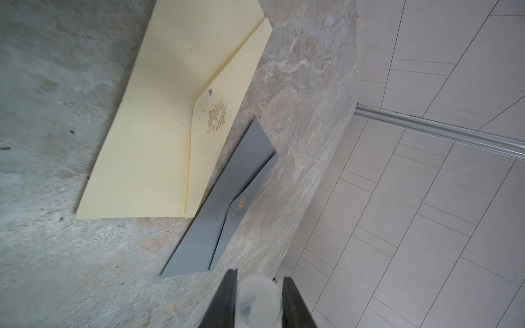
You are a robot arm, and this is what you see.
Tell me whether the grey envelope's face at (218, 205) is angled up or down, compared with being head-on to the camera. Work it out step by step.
Normal (right, down, forward): x=0.78, y=0.38, z=-0.49
Result: Down.
